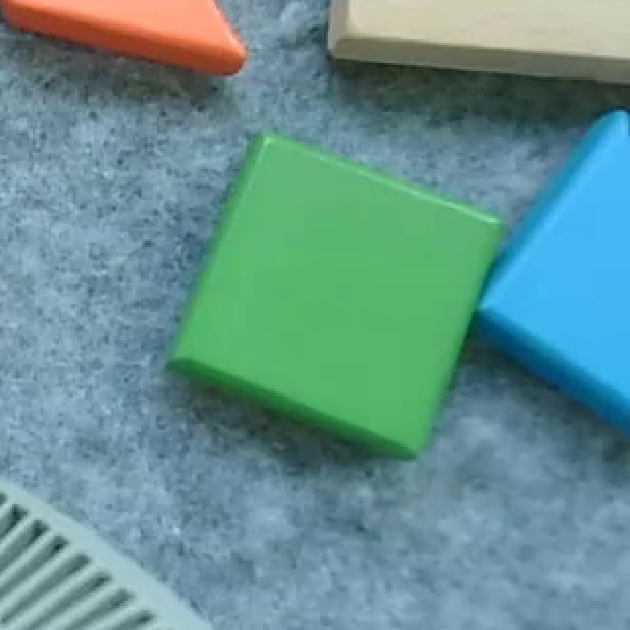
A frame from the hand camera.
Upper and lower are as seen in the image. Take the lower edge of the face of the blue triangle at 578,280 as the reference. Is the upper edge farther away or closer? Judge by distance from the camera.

Farther away

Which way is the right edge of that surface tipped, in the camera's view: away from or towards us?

Away from us

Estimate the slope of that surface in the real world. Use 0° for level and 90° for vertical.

0°

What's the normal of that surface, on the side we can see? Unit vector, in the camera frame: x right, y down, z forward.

x=0.26, y=-0.11, z=-0.96

